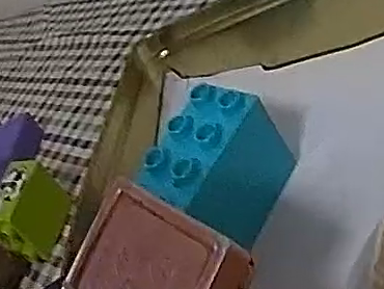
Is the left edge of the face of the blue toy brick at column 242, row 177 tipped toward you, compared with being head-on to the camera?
yes
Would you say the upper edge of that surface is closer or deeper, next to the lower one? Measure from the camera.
closer
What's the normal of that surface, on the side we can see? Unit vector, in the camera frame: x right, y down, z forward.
x=0.69, y=0.18, z=-0.70
